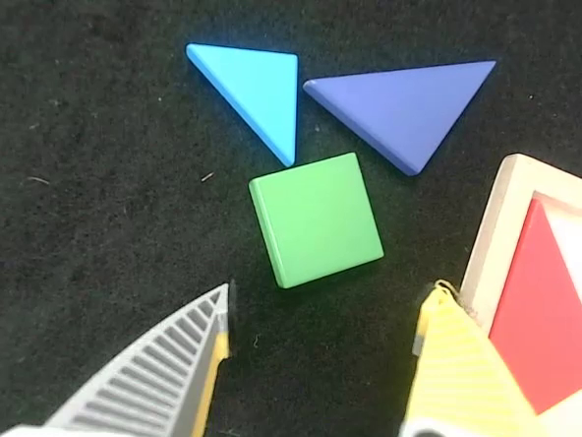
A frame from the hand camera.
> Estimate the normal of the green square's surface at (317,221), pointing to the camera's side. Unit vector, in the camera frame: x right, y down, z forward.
[0.23, -0.03, -0.97]
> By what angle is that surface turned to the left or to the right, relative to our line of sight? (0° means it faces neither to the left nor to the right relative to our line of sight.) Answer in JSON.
{"direction": "right", "degrees": 17}
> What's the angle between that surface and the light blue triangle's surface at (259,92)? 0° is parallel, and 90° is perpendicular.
2°
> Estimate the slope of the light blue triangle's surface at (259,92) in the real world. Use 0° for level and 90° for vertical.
1°
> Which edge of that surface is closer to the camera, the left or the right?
the left edge
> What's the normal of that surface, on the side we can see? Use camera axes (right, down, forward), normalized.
[0.22, -0.01, -0.98]
